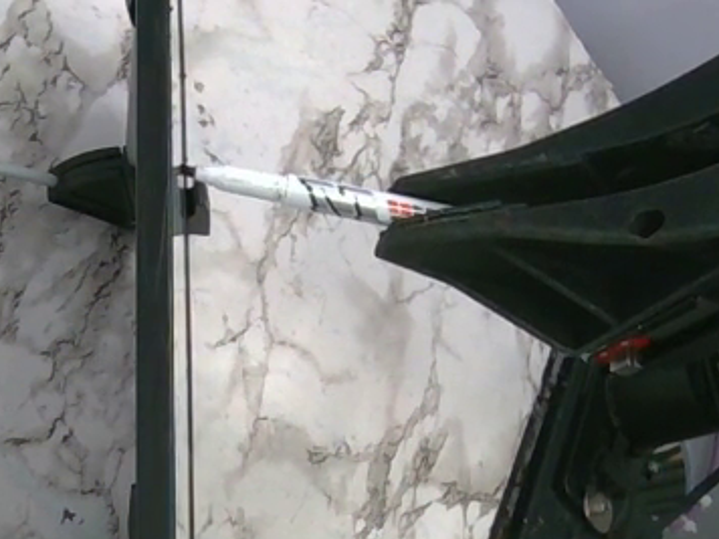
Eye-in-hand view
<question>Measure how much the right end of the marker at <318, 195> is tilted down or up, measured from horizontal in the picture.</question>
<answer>10 degrees down.</answer>
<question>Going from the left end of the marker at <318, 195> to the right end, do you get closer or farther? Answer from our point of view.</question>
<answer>Farther.</answer>
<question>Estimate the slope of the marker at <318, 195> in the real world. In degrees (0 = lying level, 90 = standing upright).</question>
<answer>29 degrees.</answer>
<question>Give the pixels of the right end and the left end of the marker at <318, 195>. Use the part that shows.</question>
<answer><446, 218> and <192, 174></answer>
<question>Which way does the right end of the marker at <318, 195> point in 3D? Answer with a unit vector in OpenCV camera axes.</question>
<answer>[0.96, 0.18, 0.21]</answer>
